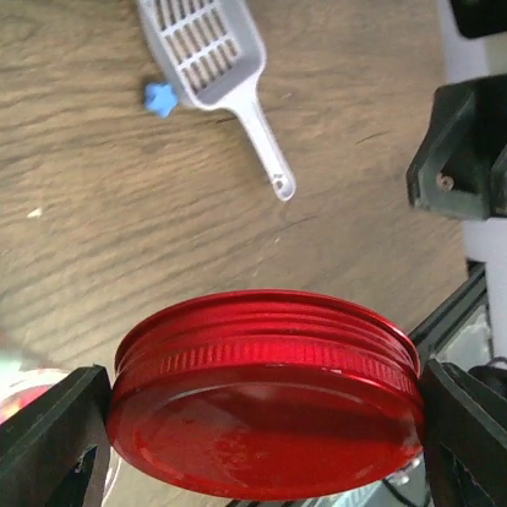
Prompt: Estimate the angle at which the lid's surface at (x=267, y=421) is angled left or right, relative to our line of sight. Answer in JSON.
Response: {"direction": "left", "degrees": 1}

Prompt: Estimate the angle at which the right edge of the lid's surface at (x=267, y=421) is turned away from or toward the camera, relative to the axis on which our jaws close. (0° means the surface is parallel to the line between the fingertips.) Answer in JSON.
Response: {"direction": "toward", "degrees": 1}

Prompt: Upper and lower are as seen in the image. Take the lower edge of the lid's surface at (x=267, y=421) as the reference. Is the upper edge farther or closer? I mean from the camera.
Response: Closer.

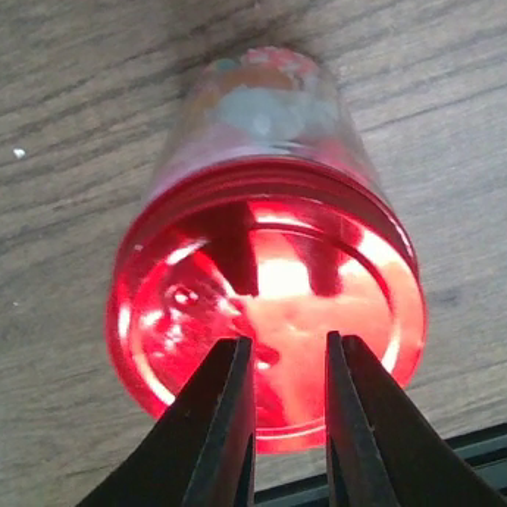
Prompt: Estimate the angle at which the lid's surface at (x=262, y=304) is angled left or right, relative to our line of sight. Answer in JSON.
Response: {"direction": "none", "degrees": 0}

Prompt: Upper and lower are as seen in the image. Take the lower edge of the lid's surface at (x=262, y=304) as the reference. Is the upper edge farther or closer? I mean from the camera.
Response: Closer.

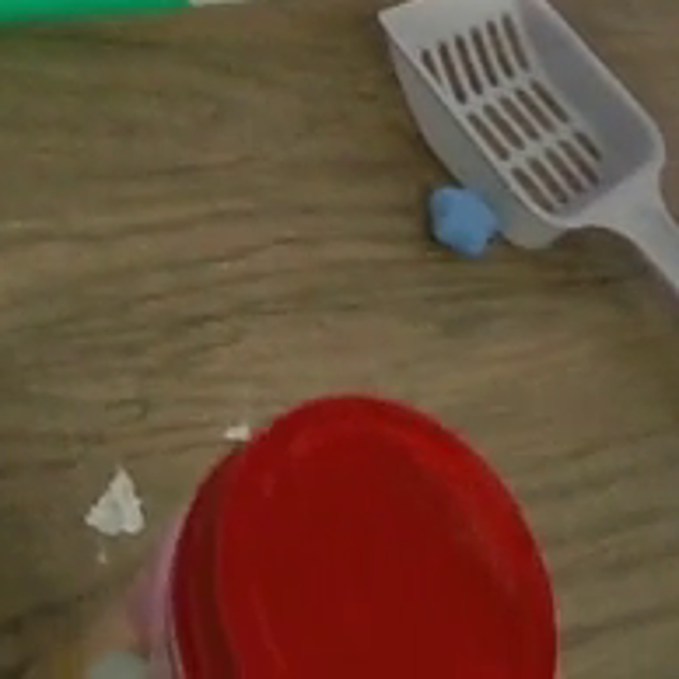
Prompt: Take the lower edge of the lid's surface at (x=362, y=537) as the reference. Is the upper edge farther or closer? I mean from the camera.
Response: Farther.

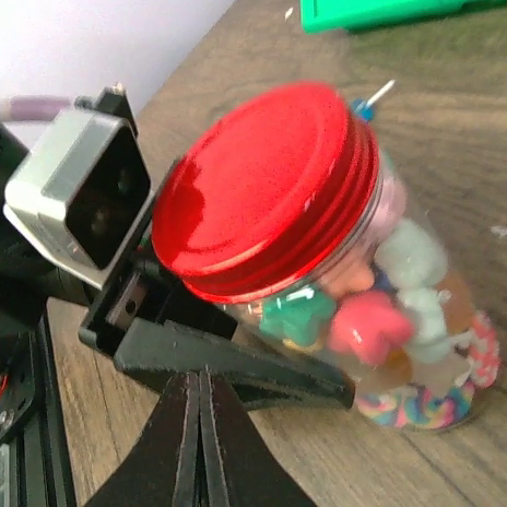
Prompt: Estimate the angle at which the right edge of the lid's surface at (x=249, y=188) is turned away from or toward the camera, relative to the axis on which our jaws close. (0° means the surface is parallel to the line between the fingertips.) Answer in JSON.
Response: {"direction": "toward", "degrees": 41}

